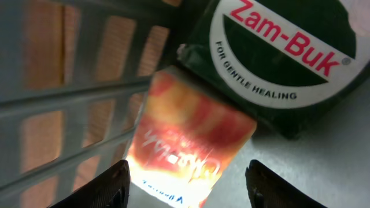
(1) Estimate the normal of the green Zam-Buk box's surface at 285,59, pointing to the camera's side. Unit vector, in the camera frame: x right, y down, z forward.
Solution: (-0.34, 0.22, -0.91)
